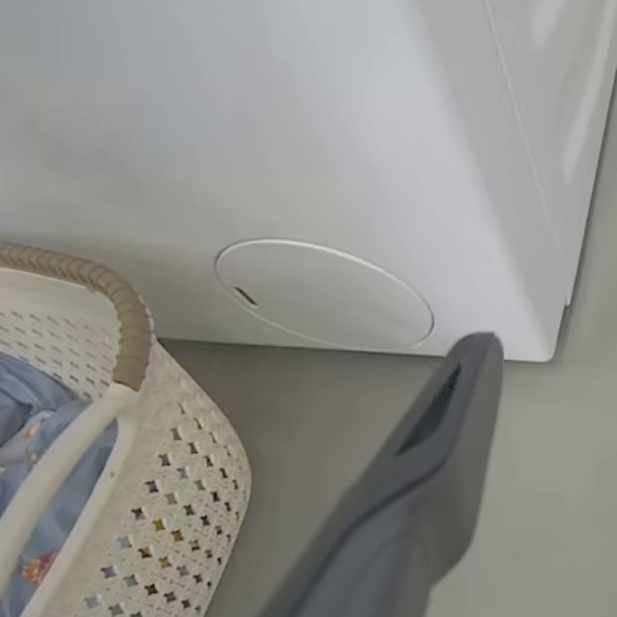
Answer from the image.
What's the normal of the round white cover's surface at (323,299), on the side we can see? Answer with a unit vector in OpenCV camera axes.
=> (-0.34, 0.86, -0.39)
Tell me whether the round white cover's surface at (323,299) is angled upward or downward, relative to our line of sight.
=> down
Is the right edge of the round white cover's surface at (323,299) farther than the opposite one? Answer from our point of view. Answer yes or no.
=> no
